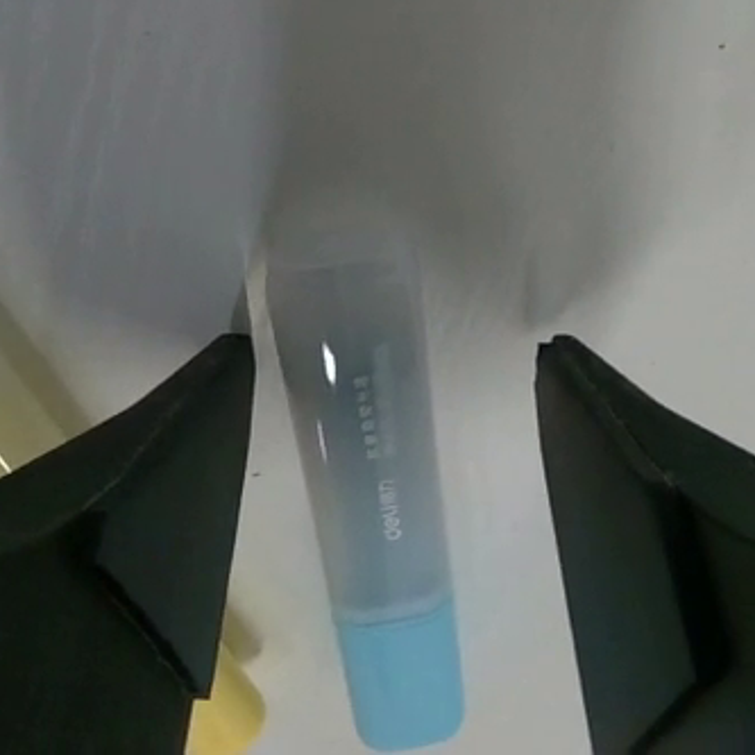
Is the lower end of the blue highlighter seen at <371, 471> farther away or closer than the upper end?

farther away

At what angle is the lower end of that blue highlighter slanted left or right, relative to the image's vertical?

9 degrees right

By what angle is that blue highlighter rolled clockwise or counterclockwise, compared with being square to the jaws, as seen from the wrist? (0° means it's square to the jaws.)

7 degrees counterclockwise

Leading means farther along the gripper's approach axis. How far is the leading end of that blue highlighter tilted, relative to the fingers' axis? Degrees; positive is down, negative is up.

-63

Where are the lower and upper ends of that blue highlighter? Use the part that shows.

<416, 747> and <332, 228>

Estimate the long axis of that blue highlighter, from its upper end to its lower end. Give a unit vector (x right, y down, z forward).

x=0.13, y=0.84, z=0.52

